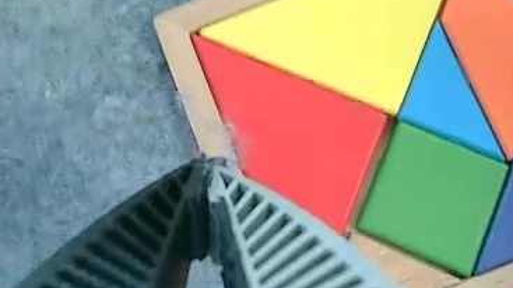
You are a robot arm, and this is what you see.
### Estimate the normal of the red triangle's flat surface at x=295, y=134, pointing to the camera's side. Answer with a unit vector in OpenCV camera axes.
x=-0.05, y=-0.12, z=-0.99

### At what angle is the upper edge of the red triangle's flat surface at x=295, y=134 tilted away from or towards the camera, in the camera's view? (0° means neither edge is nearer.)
8 degrees away from the camera.

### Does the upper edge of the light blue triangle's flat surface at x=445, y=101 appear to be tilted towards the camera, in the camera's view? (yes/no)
No.

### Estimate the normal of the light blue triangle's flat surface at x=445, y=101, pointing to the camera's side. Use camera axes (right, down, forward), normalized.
x=-0.04, y=-0.12, z=-0.99

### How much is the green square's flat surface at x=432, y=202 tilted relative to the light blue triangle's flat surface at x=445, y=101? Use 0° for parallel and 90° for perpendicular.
1 degree.

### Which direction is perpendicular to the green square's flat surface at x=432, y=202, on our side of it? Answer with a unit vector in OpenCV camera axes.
x=-0.04, y=-0.11, z=-0.99

